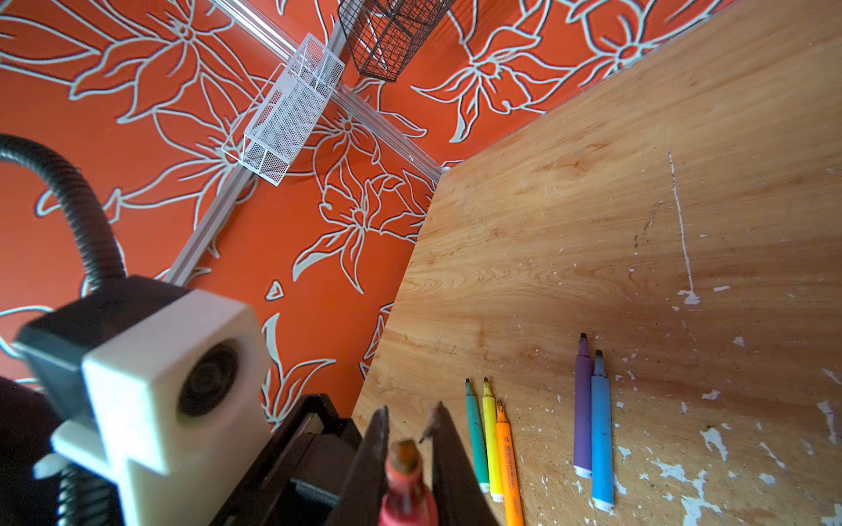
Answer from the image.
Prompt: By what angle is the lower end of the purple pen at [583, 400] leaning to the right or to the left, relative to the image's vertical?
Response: To the left by 1°.

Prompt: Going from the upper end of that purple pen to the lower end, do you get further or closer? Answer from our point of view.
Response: Closer.

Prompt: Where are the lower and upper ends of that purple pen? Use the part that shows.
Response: [582, 477] and [584, 332]

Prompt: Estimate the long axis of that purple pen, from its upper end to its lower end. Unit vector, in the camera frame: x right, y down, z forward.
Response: x=-0.27, y=0.84, z=-0.46

